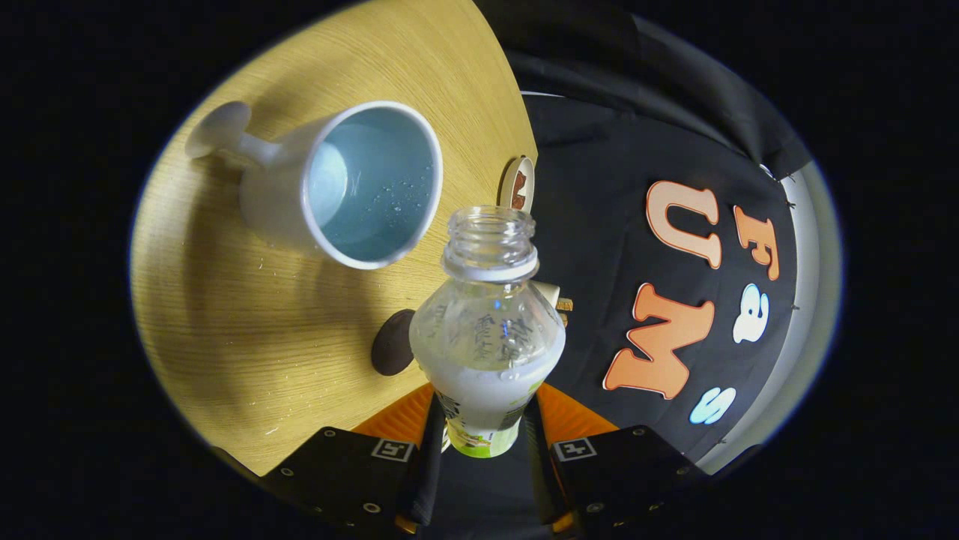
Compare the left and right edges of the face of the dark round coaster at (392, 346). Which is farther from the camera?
the right edge
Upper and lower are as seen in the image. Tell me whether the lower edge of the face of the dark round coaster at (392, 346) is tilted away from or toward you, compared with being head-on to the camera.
away from me
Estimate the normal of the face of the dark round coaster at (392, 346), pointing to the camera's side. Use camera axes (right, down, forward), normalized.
(0.92, 0.23, -0.33)
